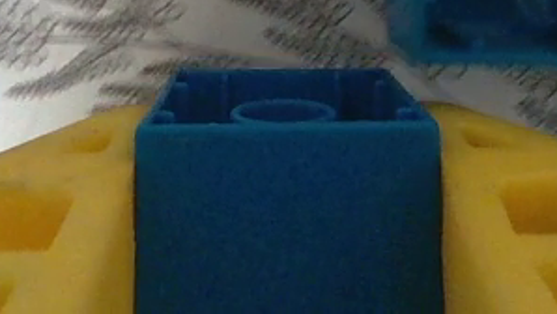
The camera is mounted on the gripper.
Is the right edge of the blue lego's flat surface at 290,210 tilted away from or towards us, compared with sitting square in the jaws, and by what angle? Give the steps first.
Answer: Normal (right, down, forward): x=0.00, y=0.23, z=-0.97
Line between the fingertips: x=1.00, y=-0.02, z=0.00
Result: 0°.
